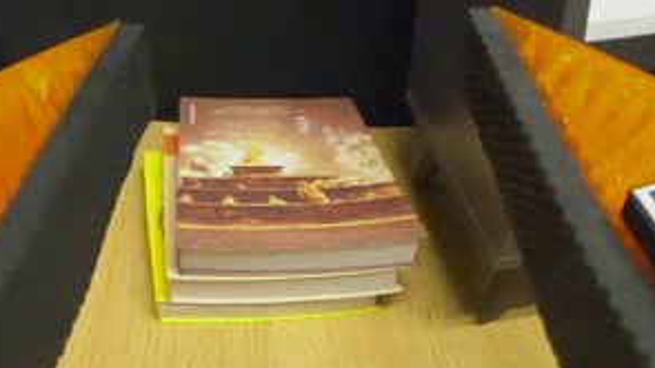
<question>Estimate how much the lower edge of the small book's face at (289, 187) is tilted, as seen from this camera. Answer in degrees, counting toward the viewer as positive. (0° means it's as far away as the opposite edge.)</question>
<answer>50</answer>
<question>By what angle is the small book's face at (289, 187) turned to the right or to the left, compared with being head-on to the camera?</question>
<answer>right by 8 deg</answer>
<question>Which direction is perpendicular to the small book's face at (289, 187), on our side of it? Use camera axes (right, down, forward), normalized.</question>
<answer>(0.10, -0.77, -0.63)</answer>
